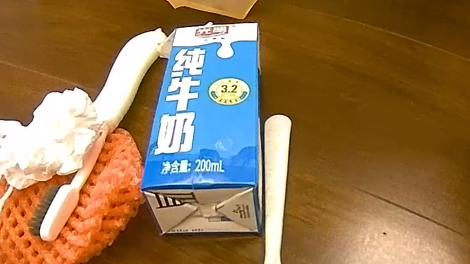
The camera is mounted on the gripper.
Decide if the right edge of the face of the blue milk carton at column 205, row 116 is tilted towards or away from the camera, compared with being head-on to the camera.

towards the camera

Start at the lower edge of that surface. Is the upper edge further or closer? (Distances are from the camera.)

further

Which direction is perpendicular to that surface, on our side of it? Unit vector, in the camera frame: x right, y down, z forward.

(-0.09, -0.66, -0.74)

